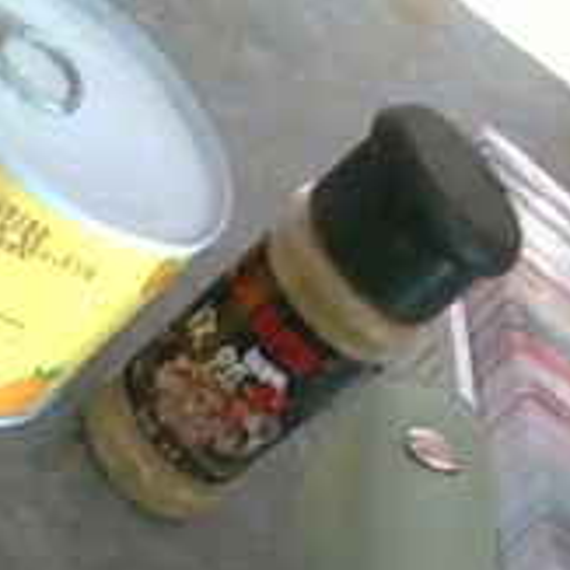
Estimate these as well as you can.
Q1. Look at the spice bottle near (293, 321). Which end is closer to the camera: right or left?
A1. Right.

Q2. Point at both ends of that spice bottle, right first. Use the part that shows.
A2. (478, 154) and (115, 483)

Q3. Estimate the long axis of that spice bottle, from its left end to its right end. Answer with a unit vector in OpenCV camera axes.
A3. x=0.66, y=-0.60, z=-0.45

